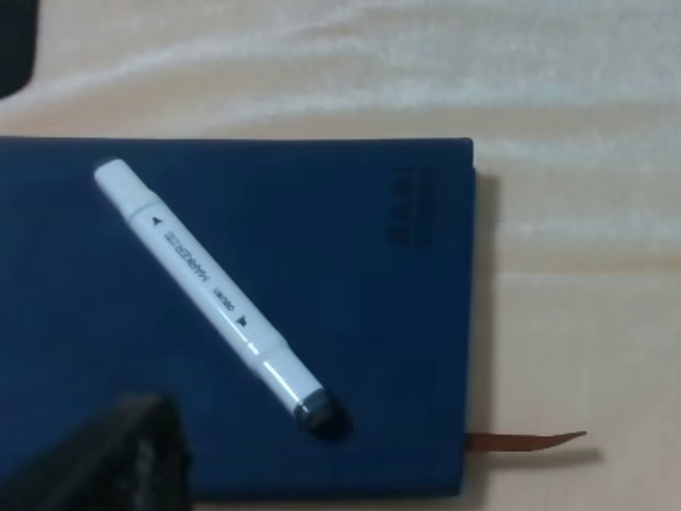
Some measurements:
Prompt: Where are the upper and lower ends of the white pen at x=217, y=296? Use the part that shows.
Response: x=100, y=165 and x=328, y=422

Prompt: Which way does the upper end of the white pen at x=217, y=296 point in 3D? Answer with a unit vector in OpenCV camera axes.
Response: [-0.59, -0.61, 0.53]

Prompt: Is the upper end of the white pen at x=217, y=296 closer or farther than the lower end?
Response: Farther.

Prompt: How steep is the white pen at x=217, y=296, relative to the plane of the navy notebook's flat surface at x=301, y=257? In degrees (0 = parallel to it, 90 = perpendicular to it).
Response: 1 deg.

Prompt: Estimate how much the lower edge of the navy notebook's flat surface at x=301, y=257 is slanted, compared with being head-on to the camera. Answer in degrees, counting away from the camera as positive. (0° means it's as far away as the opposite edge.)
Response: -33

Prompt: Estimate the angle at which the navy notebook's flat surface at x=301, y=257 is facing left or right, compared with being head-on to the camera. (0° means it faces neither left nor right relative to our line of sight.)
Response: Left by 13 deg.

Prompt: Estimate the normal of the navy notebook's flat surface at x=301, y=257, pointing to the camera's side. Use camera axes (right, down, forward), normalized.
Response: [-0.16, -0.54, -0.83]

